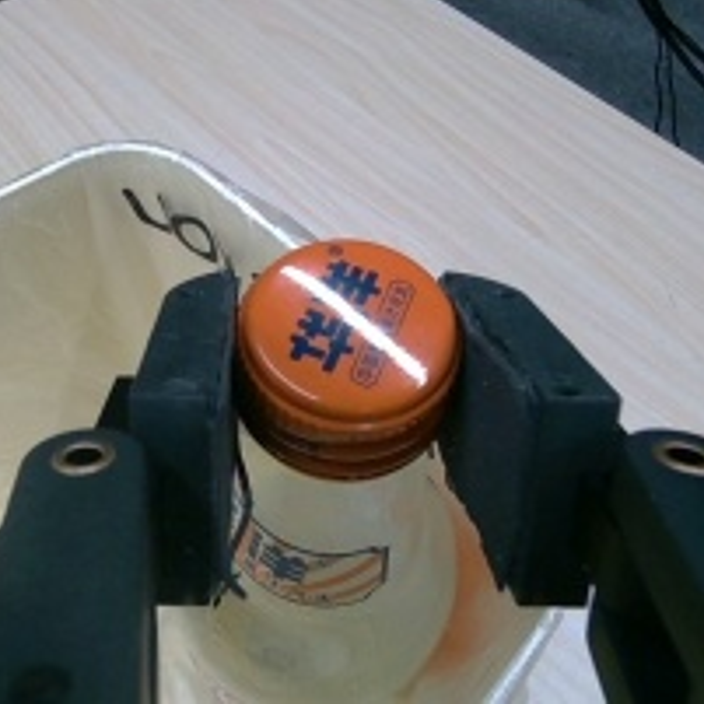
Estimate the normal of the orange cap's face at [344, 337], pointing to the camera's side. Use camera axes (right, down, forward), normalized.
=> [0.10, -0.51, -0.86]
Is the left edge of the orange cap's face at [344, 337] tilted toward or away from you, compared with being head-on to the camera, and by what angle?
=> toward by 6°
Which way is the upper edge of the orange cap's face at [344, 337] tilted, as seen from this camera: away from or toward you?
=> away
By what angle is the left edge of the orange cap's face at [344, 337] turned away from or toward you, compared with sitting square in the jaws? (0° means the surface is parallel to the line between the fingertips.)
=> toward by 1°
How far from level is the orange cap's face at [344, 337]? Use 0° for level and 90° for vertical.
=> 1°
